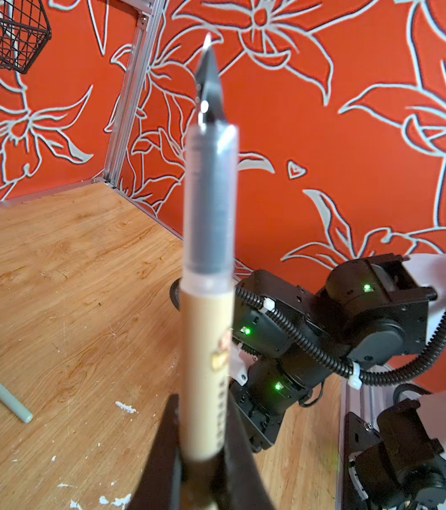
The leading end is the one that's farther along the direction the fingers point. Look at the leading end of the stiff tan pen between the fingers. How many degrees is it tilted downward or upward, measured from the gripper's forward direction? 75 degrees upward.
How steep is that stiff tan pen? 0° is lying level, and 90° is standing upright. 59 degrees.
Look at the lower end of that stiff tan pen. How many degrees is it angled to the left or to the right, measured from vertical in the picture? 1 degree to the left.
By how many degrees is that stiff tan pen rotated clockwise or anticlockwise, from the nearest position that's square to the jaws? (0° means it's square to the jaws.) 1 degree clockwise.
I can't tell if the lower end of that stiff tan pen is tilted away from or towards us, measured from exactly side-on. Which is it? Away from us.
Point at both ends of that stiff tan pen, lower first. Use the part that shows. column 202, row 509 and column 214, row 35
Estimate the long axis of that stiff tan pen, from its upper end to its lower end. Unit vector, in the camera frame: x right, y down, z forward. [-0.04, 0.97, 0.23]
